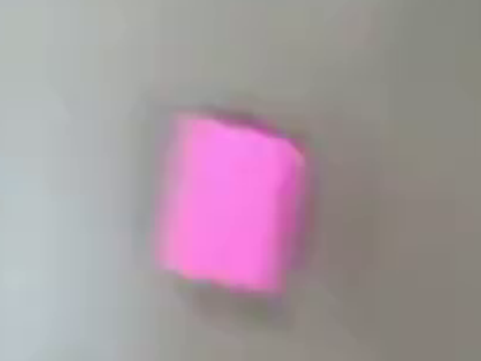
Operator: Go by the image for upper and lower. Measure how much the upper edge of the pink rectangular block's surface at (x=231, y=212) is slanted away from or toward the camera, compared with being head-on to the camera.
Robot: 2° toward the camera
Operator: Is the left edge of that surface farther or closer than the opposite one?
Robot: Farther
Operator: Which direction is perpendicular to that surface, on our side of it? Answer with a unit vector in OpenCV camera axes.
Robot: x=-0.16, y=0.00, z=-0.99
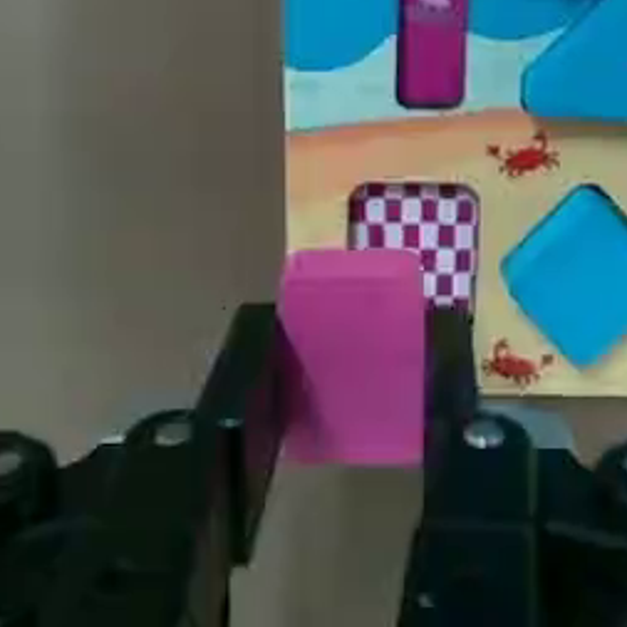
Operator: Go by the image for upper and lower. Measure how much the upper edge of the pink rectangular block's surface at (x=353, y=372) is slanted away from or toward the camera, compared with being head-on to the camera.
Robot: 23° toward the camera
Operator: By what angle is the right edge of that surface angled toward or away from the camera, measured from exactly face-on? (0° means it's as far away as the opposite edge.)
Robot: 3° away from the camera
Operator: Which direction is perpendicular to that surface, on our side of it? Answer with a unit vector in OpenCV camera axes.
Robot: x=0.01, y=0.33, z=-0.94
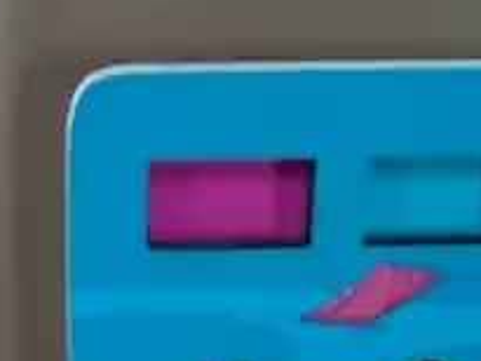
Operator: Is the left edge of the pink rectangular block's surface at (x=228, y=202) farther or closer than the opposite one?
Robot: Closer
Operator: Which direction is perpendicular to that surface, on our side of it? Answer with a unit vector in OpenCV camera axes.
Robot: x=0.20, y=0.29, z=-0.94
